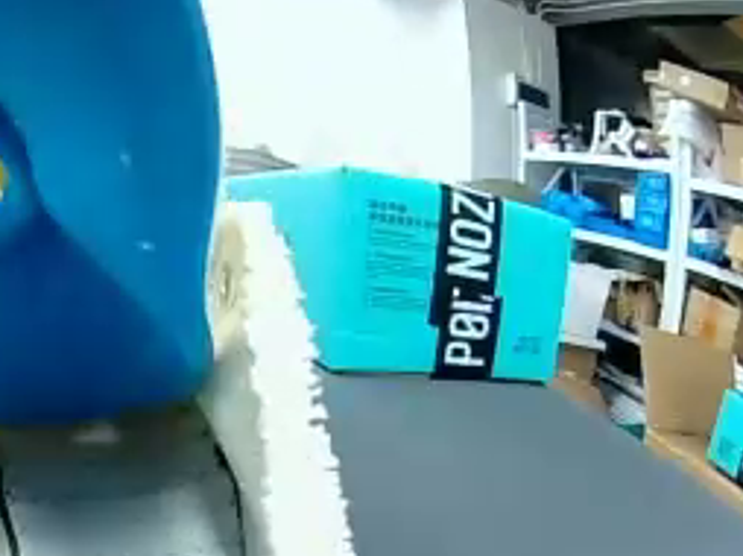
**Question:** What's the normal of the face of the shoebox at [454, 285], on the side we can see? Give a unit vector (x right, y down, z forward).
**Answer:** (0.49, 0.14, -0.86)

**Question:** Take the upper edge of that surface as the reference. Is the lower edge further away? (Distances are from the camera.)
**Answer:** yes

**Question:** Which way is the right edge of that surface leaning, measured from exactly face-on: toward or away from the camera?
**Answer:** away

